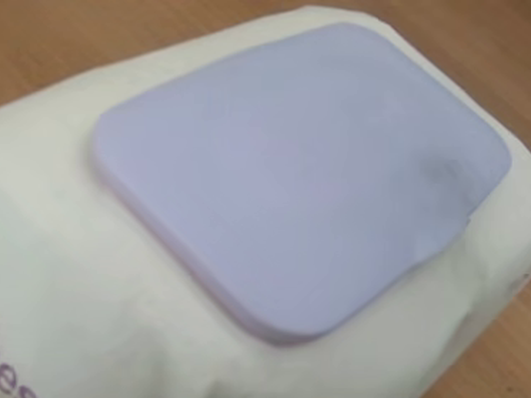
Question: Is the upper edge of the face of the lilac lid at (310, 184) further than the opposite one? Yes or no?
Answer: Yes.

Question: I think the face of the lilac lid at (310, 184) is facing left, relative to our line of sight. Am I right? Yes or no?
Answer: No.

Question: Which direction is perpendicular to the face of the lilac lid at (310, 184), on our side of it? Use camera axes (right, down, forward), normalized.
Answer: [0.32, -0.65, -0.69]

